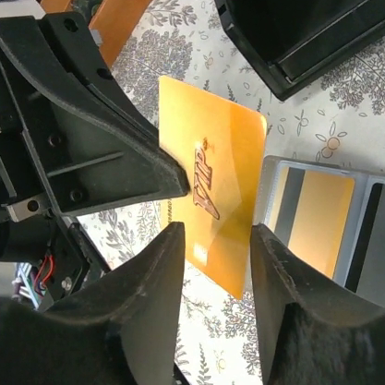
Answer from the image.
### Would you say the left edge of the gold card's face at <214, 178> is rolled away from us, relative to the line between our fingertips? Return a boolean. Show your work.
Normal (right, down, forward): [-0.69, 0.34, -0.64]
Line between the fingertips: [1.00, 0.00, -0.07]
Result: true

